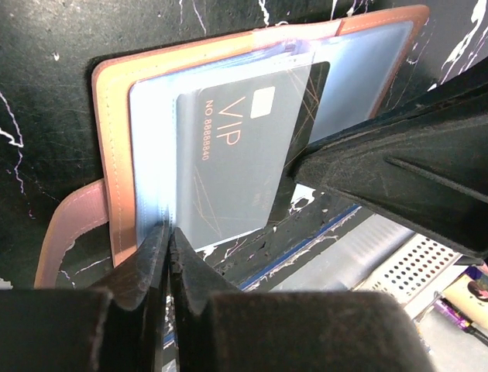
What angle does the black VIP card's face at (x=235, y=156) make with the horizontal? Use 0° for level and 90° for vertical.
8 deg

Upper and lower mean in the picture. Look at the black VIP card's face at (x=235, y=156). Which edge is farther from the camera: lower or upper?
lower

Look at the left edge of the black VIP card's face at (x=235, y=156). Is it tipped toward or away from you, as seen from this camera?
toward

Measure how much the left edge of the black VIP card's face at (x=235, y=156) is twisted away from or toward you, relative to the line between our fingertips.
25 deg toward

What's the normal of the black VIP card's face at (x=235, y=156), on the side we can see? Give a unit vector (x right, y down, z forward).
x=0.56, y=0.61, z=-0.57

